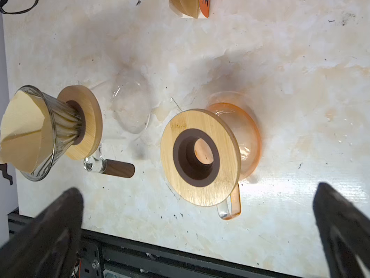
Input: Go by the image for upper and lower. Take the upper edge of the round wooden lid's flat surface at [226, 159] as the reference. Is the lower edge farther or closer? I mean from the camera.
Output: Farther
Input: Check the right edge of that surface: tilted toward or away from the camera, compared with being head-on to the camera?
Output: Toward the camera
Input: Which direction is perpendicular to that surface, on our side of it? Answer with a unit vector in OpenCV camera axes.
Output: [-0.53, 0.23, -0.82]
